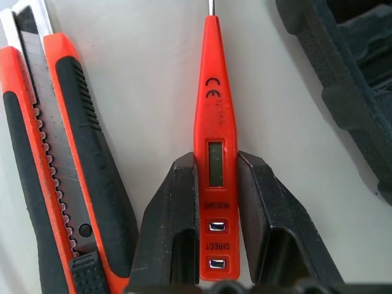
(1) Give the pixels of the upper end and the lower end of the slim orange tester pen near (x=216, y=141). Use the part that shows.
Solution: (x=209, y=0) and (x=221, y=280)
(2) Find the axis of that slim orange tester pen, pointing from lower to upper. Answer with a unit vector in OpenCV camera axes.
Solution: x=-0.04, y=-1.00, z=0.07
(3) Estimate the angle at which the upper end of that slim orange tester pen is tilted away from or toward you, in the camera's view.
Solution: 7 deg away
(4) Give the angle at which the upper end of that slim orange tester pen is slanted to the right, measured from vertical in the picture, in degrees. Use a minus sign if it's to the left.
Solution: -2
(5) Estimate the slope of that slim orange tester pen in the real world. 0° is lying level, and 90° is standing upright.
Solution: 2 deg
